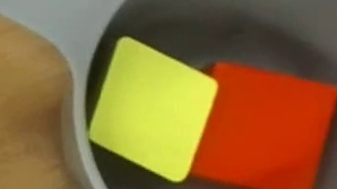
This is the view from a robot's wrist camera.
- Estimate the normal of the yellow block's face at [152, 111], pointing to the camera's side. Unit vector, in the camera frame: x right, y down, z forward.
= (0.33, -0.04, -0.94)
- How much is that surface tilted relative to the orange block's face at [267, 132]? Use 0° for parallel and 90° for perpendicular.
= 2°
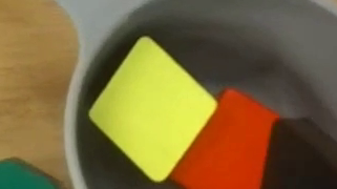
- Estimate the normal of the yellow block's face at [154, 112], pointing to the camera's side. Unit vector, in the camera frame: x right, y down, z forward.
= (0.14, 0.02, -0.99)
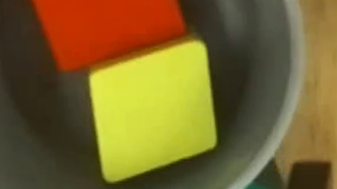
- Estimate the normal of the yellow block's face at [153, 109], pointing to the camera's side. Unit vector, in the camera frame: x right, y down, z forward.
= (0.05, 0.17, -0.98)
